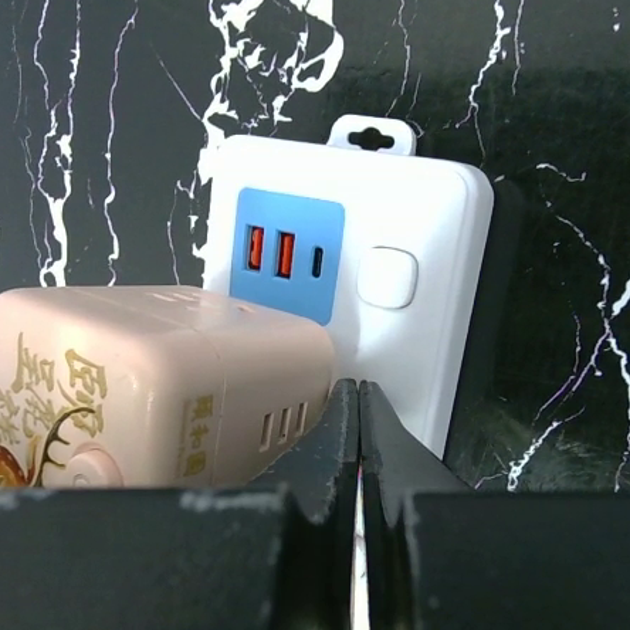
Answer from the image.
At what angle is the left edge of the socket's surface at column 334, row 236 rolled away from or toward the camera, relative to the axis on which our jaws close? Away by 25 deg
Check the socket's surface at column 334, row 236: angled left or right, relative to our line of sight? Left
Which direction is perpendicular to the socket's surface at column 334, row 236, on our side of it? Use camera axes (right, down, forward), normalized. (-0.50, 0.15, -0.85)
